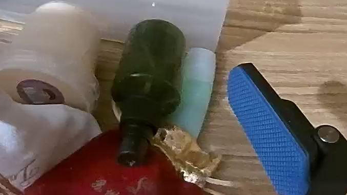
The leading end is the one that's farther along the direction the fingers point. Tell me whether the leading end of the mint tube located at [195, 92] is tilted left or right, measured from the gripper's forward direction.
Right.
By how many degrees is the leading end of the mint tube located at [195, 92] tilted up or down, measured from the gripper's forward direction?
Up by 31 degrees.
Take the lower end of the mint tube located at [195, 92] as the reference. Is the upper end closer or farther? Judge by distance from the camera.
Farther.
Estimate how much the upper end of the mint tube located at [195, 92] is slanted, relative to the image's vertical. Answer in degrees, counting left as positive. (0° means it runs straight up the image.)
-11
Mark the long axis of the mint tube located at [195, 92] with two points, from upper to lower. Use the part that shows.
[203, 48] and [186, 136]
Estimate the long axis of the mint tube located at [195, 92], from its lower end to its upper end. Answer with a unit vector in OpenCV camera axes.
[0.19, -0.88, 0.44]
